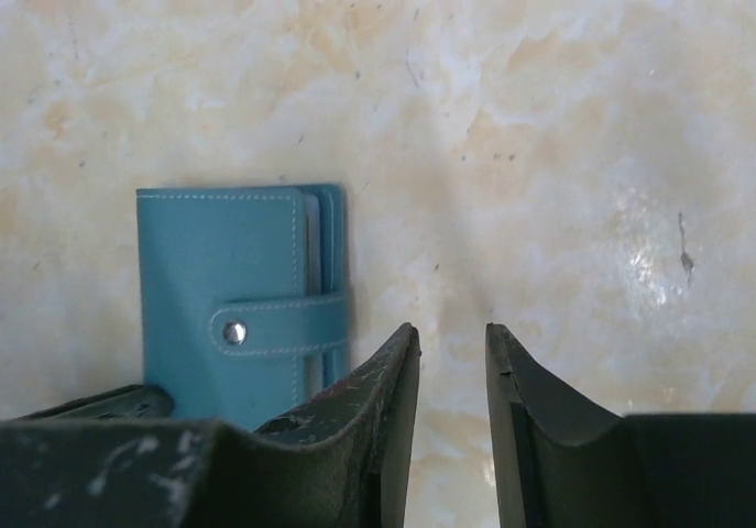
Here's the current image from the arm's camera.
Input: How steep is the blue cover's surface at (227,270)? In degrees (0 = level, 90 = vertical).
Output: 3 deg
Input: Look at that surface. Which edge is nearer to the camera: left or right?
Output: the right edge
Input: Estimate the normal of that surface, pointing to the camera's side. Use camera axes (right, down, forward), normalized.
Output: (-0.33, 0.06, -0.94)
